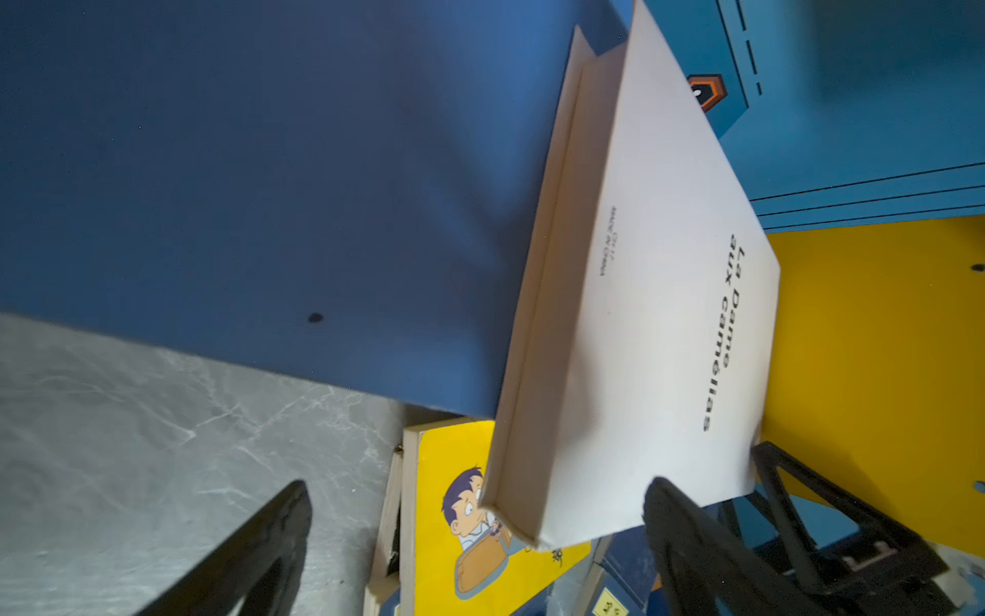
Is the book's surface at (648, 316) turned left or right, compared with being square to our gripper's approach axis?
right

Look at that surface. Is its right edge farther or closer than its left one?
farther

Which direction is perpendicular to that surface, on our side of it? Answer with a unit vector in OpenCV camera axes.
x=0.67, y=0.05, z=-0.74

